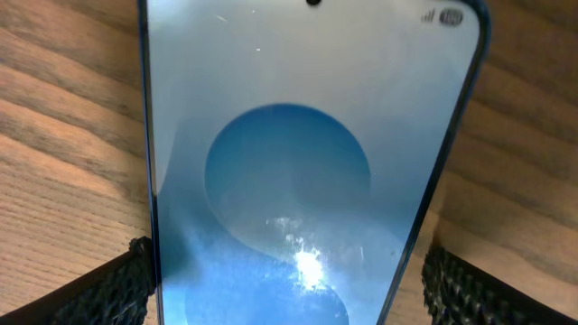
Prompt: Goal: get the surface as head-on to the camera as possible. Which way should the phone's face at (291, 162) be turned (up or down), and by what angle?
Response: turn it 20° up

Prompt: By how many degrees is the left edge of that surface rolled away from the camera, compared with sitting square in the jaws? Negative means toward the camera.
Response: 1

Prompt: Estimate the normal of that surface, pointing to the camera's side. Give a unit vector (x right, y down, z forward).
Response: (-0.03, 0.35, -0.94)

